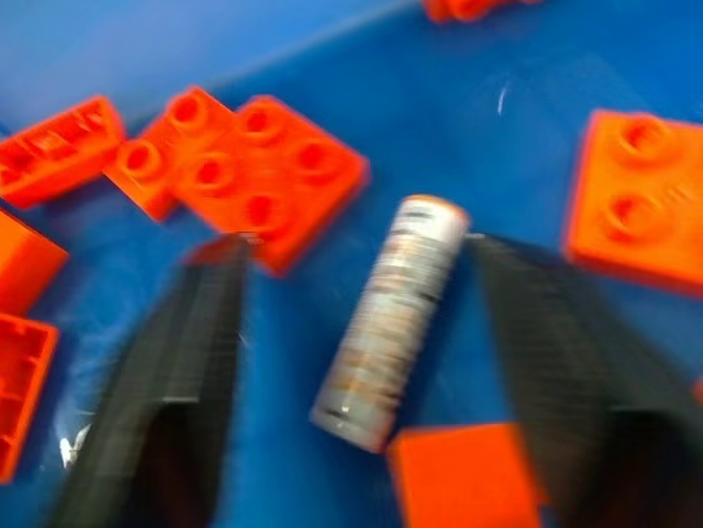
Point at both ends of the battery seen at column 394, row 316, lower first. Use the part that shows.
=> column 344, row 439 and column 440, row 199
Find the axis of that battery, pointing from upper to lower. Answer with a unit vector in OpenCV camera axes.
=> (-0.39, 0.88, -0.27)
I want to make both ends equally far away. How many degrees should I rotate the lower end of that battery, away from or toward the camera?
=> Turn it away from the camera by 13 deg
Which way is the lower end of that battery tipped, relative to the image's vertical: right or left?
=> Left
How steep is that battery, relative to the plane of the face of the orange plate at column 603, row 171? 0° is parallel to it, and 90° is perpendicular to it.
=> 1 deg
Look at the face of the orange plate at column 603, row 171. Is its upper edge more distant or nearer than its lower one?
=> More distant
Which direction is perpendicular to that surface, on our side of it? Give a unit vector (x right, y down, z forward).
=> (-0.09, -0.35, -0.93)
